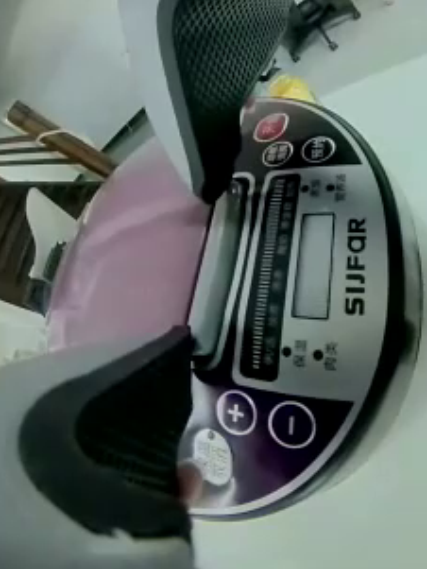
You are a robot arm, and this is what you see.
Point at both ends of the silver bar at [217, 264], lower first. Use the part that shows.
[200, 354] and [236, 180]
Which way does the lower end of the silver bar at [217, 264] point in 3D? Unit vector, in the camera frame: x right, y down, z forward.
[-0.19, 0.97, -0.15]
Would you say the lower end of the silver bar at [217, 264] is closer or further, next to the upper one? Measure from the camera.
Closer
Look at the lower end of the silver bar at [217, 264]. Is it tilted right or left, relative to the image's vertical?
Left
